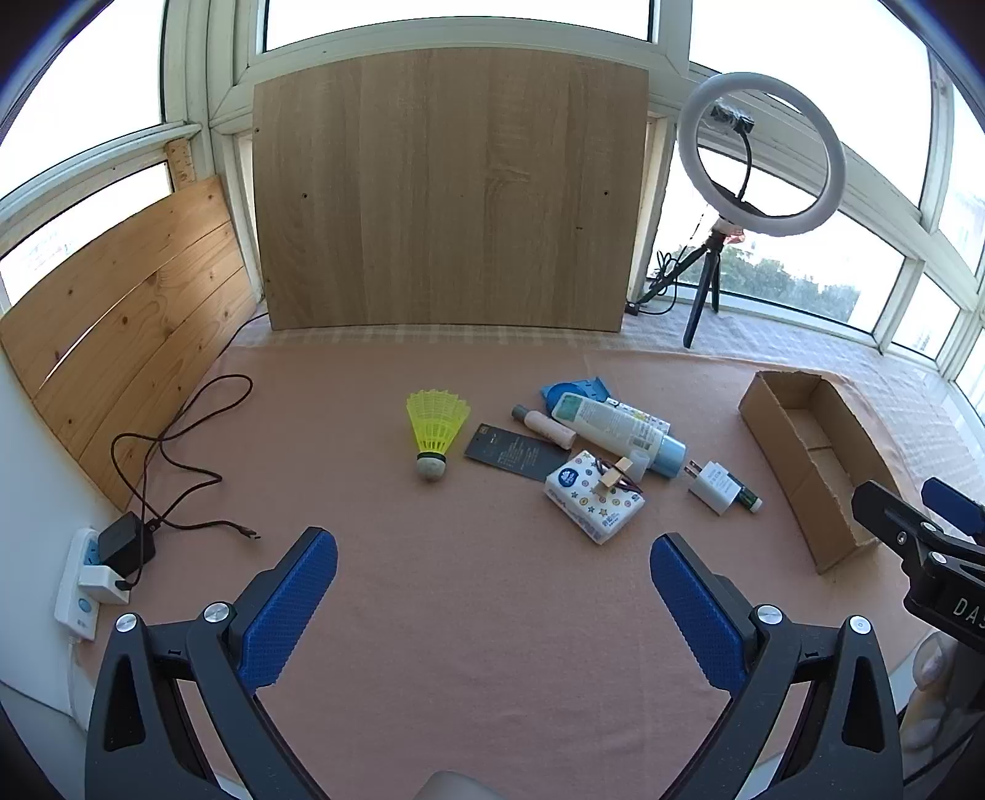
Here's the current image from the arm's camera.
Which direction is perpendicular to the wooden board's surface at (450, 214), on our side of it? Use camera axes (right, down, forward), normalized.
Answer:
x=0.01, y=0.53, z=-0.85
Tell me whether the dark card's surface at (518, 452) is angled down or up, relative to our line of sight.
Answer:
up
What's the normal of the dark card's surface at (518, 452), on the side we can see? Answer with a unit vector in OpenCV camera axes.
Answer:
x=0.07, y=-0.74, z=-0.67
